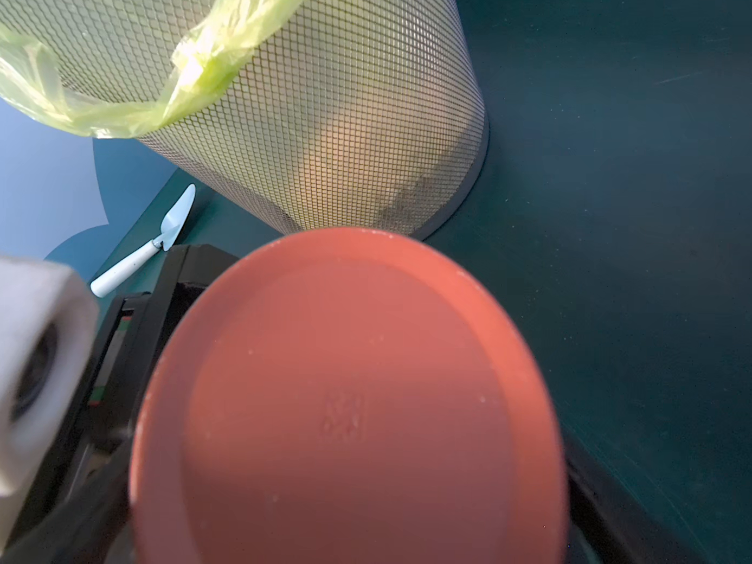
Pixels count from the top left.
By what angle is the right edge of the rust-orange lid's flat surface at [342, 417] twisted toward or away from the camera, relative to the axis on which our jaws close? 3° toward
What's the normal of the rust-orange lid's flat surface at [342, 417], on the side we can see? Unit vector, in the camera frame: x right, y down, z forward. x=0.05, y=-0.29, z=-0.95
